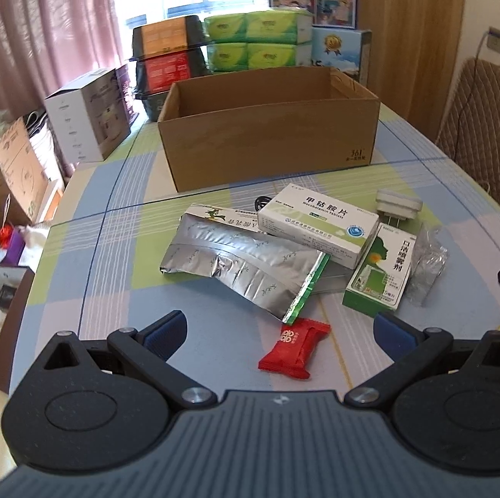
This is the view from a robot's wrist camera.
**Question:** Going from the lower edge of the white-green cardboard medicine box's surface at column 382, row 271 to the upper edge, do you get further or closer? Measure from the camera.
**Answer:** further

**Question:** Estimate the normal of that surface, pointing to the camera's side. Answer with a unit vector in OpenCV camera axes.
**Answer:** [-0.11, -0.67, -0.73]

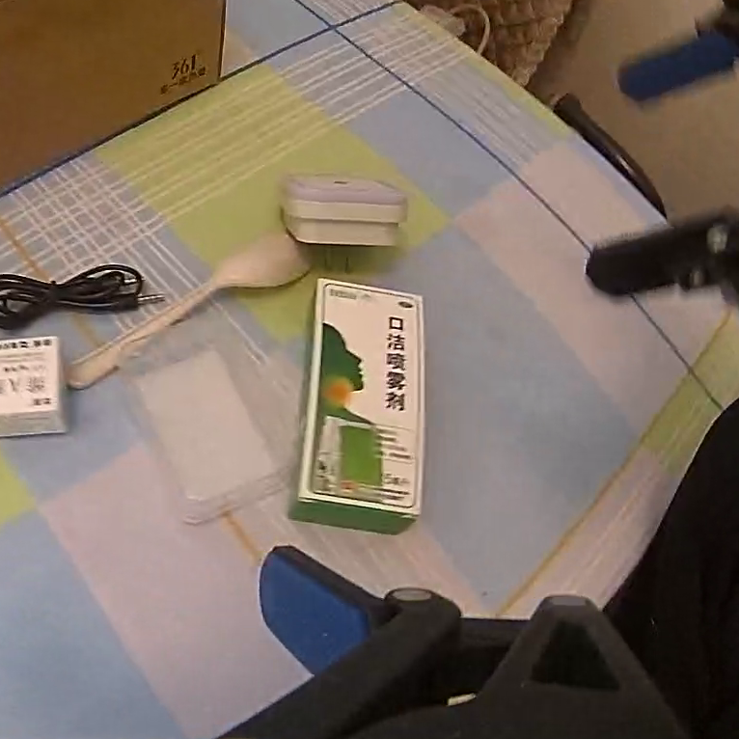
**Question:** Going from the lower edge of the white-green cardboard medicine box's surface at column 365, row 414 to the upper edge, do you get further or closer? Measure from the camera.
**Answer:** further

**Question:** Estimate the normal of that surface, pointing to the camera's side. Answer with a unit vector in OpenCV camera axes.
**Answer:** [0.26, -0.47, -0.84]

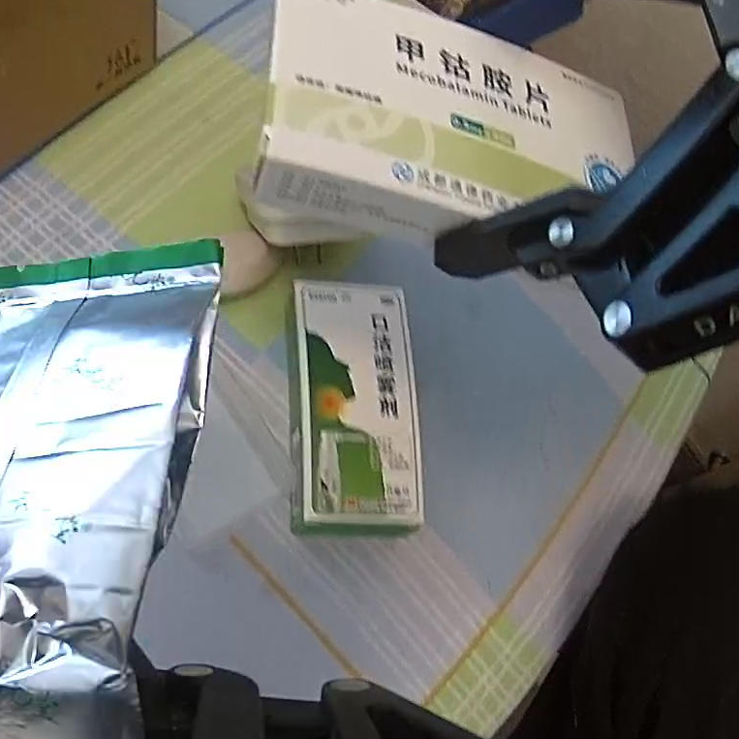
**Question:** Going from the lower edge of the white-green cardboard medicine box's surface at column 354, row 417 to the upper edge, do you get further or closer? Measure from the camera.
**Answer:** further

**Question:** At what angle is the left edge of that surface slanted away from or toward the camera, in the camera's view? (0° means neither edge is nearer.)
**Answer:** toward the camera by 16 degrees

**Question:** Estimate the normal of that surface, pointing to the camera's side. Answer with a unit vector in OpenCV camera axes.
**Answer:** [0.28, -0.39, -0.88]

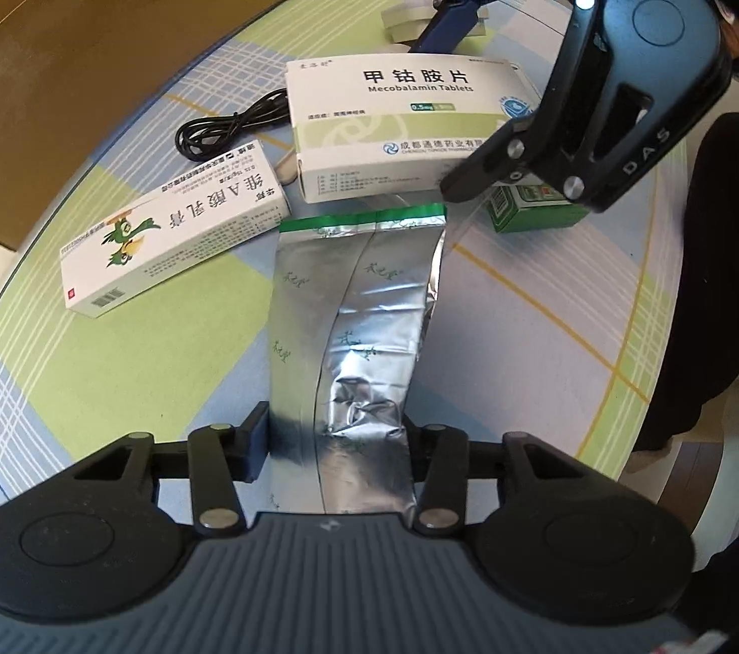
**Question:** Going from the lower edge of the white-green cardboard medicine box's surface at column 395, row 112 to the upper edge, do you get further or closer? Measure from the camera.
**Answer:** further

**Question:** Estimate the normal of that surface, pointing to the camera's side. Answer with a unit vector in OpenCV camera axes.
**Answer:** [0.08, -0.20, -0.98]

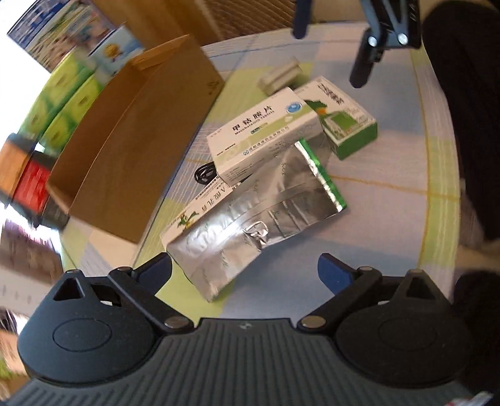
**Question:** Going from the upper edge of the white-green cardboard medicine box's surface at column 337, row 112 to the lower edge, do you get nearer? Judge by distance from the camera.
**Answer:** yes

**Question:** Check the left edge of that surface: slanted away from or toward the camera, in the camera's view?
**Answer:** away from the camera

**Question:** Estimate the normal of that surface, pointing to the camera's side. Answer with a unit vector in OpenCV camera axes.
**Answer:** [-0.43, -0.40, -0.81]

